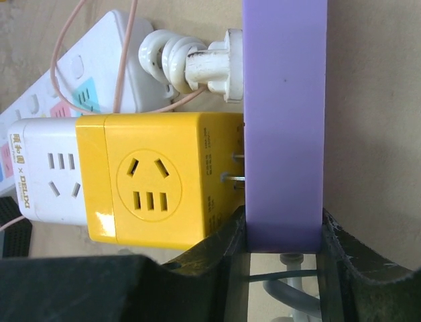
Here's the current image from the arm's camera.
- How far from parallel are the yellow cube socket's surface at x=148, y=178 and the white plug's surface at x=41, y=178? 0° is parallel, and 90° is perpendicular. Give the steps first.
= Normal (right, down, forward): x=-0.45, y=0.15, z=-0.88
Other normal: x=-0.46, y=0.19, z=-0.87
Result: 2 degrees
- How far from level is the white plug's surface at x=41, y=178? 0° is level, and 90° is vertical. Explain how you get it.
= Normal (right, down, forward): x=-0.46, y=0.19, z=-0.87
Up: x=-0.70, y=0.08, z=-0.71
Result: 18 degrees
